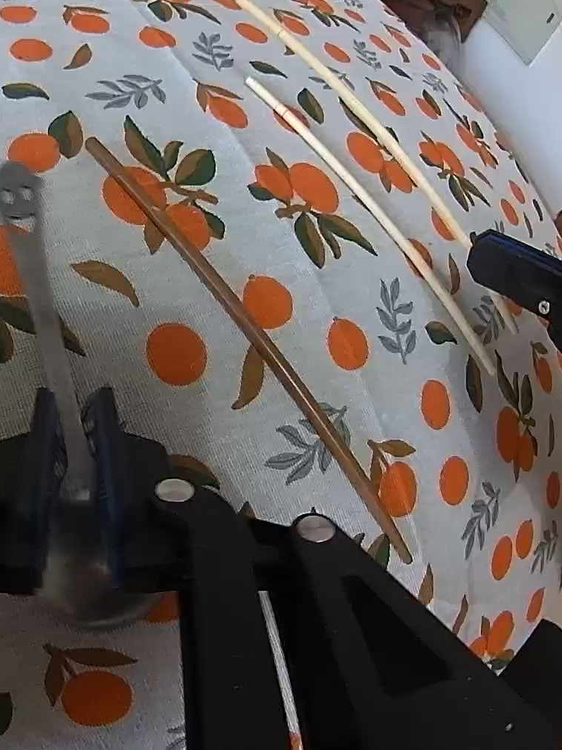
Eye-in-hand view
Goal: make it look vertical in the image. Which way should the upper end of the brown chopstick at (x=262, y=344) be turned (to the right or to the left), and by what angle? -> turn it 37° right
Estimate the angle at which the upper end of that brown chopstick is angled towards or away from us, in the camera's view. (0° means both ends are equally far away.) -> 3° towards
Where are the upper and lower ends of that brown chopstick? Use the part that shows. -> (x=87, y=138) and (x=411, y=562)
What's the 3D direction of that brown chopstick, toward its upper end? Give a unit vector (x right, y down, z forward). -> x=-0.61, y=-0.78, z=-0.11
